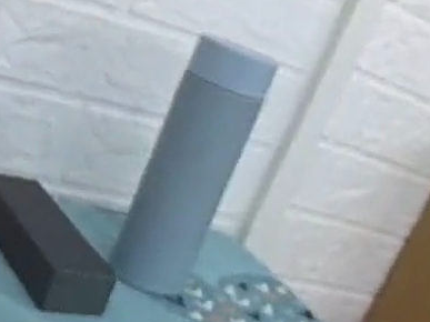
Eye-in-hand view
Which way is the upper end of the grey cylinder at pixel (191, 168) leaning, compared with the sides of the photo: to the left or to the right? right
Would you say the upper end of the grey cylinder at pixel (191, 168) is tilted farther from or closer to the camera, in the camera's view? closer
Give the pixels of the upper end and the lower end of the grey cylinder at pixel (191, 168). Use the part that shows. (239, 47) and (143, 291)
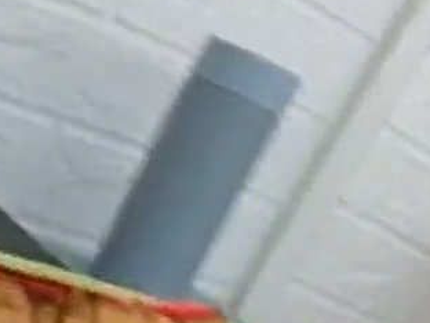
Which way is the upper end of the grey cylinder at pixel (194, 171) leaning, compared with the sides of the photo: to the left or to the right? right
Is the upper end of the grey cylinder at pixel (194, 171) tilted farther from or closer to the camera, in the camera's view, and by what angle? 6 deg closer
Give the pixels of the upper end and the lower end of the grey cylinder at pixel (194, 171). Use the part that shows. (255, 52) and (135, 293)
